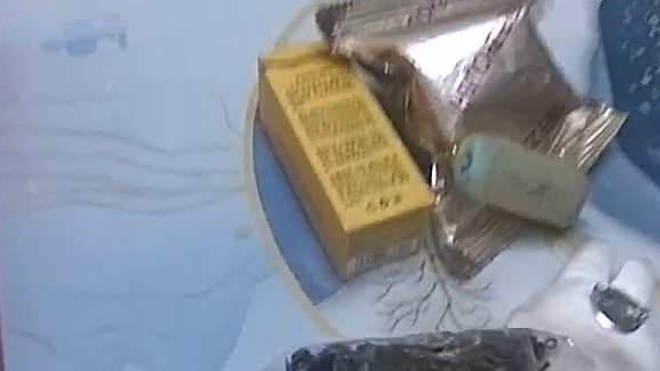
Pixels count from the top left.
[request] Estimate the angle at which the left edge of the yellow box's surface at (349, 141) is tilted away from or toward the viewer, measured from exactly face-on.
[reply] 5° toward the viewer
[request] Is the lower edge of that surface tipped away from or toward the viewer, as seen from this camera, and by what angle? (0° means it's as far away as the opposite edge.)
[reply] 37° toward the viewer
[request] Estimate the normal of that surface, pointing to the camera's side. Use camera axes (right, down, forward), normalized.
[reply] x=0.04, y=-0.56, z=-0.83
